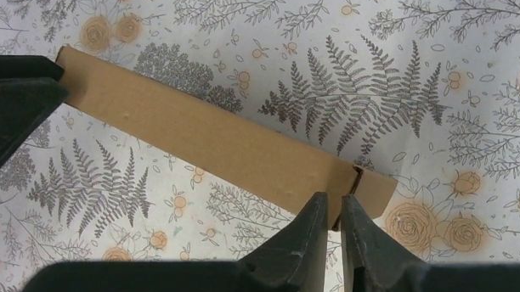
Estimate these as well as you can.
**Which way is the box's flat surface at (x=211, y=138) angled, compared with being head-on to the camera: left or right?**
left

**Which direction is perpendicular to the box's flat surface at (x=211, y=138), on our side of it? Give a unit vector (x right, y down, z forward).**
[-0.47, -0.08, -0.88]

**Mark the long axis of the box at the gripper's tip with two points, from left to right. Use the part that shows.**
(x=50, y=70) and (x=386, y=209)

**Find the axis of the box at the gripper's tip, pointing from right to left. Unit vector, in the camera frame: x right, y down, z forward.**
[-0.82, -0.34, 0.46]

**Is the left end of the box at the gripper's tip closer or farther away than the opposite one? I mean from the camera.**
farther away

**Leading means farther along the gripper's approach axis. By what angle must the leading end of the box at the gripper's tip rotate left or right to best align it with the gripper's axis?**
turn it right by 64°

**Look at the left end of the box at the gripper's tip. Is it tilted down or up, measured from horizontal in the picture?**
up

